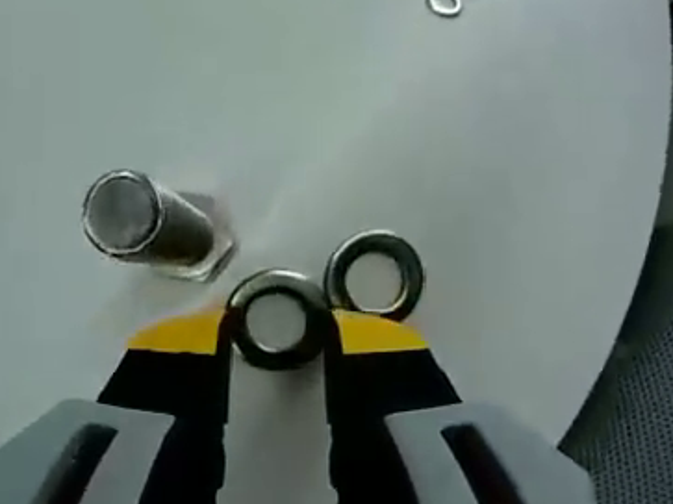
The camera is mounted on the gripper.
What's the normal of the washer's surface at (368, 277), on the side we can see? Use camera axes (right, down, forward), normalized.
x=0.17, y=-0.02, z=-0.98

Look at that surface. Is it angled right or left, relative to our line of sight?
right

